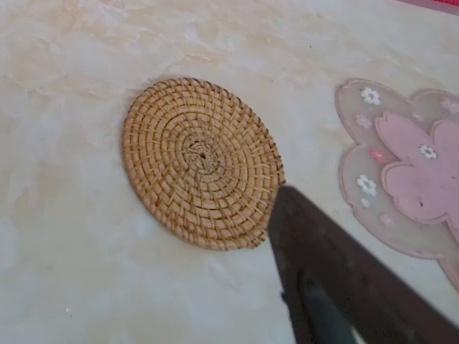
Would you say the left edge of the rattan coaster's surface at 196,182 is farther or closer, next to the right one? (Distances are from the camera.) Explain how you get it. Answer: Normal (right, down, forward): (0.34, -0.42, -0.84)
Result: closer
